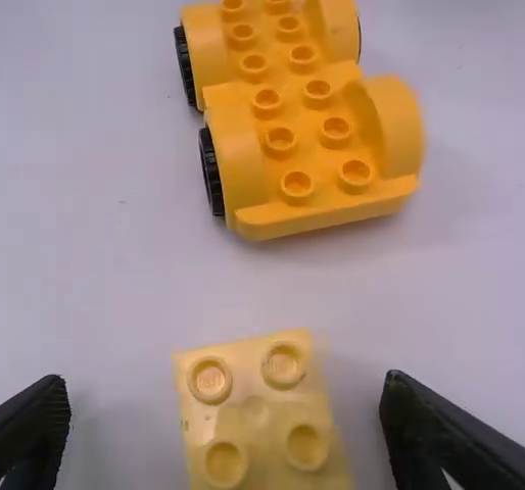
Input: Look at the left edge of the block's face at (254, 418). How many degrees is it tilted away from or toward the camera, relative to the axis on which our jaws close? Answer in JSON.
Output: {"direction": "toward", "degrees": 3}
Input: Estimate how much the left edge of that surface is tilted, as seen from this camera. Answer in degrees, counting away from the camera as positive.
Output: -6
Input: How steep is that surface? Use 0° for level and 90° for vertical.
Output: 5 deg
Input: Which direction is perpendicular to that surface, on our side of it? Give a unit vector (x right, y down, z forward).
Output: [0.13, -0.45, -0.88]
